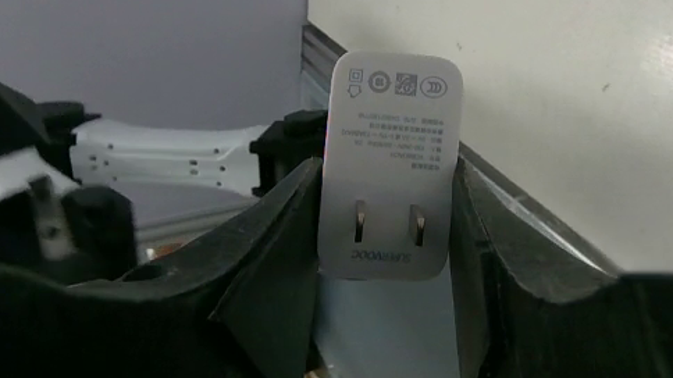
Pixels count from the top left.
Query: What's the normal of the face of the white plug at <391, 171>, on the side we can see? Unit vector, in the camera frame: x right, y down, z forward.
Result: [-0.07, 0.16, -0.98]
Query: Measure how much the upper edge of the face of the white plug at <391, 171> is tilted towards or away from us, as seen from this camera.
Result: towards us by 7 degrees
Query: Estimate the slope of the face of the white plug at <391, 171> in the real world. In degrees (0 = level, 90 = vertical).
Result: 64 degrees
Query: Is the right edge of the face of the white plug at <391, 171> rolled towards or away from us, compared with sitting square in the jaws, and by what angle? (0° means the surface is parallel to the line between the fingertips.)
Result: away from us by 4 degrees
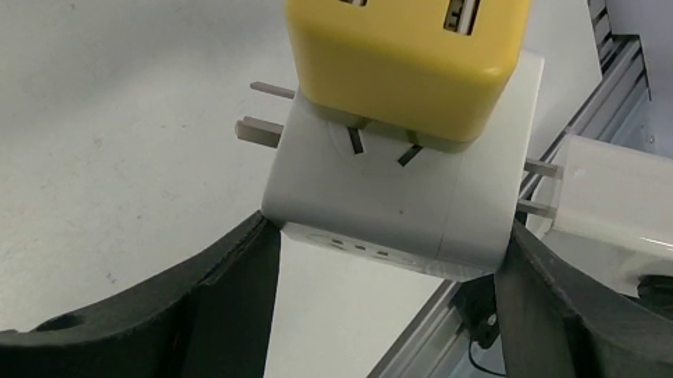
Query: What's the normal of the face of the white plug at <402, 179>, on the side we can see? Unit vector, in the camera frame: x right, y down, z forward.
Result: [-0.06, -0.12, -0.99]
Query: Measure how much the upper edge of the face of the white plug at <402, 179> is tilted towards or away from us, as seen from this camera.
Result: away from us by 8 degrees
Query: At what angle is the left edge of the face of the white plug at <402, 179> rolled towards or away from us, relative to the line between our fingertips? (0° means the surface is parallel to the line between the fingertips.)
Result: towards us by 5 degrees
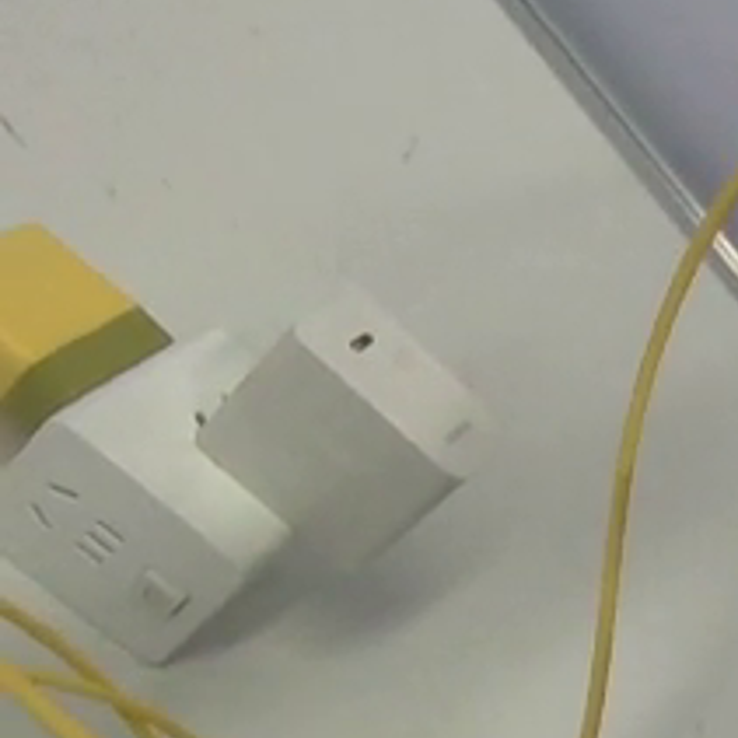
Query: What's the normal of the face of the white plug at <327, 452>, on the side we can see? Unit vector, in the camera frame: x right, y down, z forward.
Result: [-0.54, 0.44, -0.72]
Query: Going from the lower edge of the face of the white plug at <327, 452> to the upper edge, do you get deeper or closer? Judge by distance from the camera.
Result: closer
